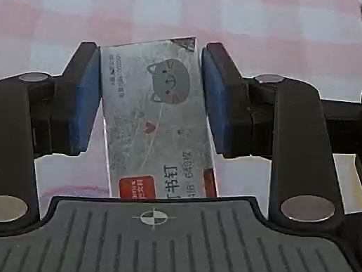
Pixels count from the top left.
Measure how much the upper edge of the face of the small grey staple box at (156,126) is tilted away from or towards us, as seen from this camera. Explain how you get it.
Normal (right, down, forward): [0.03, -0.06, -1.00]
Result: away by 4 degrees
